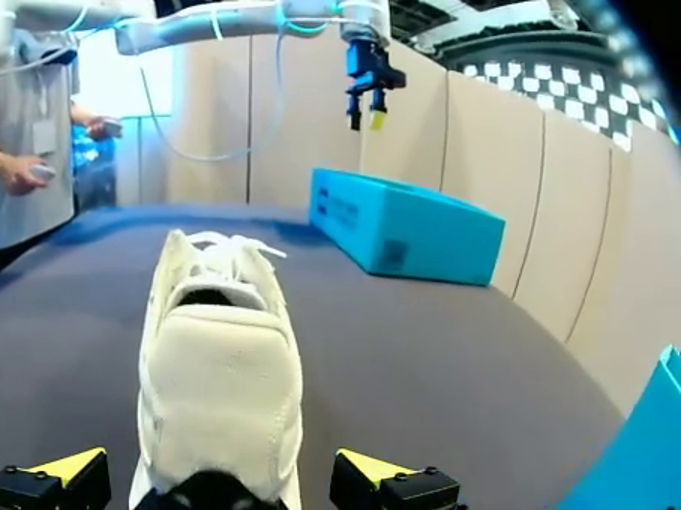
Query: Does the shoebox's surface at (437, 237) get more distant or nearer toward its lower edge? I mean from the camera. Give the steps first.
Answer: Normal (right, down, forward): x=0.36, y=0.33, z=-0.87
Result: more distant
